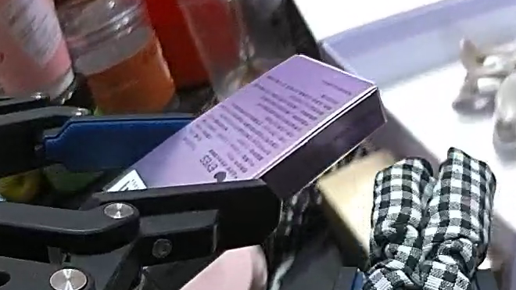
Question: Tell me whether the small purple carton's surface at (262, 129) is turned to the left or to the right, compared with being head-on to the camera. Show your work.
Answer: Normal (right, down, forward): (-0.39, -0.72, -0.57)
Result: Left

